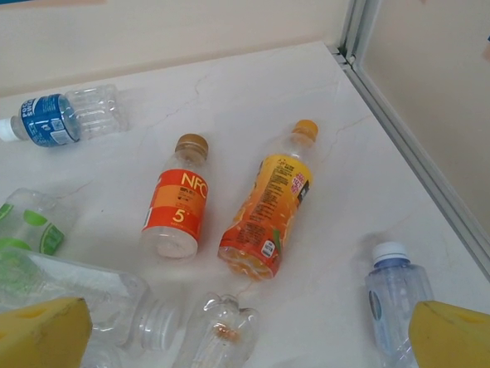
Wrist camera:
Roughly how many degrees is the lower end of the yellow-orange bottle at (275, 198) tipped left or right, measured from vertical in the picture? 23° left.
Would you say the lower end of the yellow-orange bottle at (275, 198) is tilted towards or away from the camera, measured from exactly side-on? Towards.
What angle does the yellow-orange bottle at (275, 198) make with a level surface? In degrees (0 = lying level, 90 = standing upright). 2°.
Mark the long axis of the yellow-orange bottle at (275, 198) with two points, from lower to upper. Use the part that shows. (242, 274) and (308, 119)
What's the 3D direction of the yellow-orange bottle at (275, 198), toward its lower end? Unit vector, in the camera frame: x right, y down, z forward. (-0.37, 0.74, -0.56)
